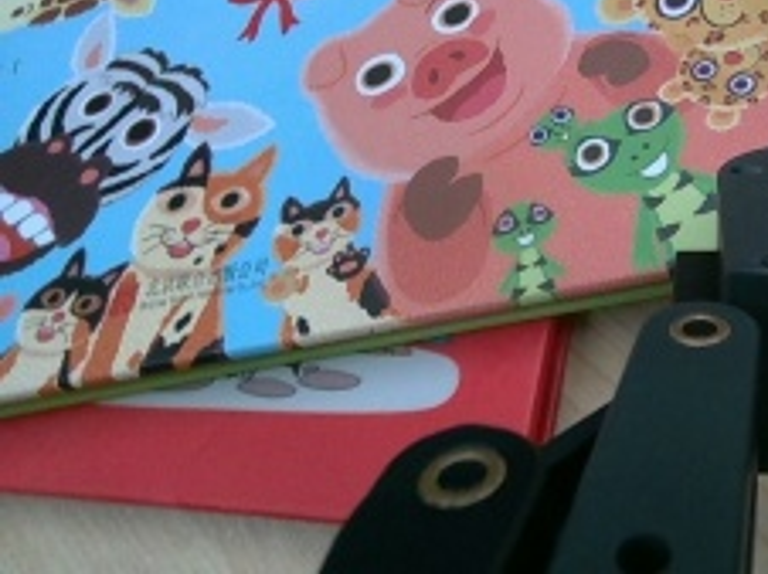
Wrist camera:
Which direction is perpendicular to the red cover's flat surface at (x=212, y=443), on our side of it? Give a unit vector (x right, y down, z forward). (-0.54, -0.28, -0.79)
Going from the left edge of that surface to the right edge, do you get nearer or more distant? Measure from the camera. nearer
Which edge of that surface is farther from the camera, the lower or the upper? upper
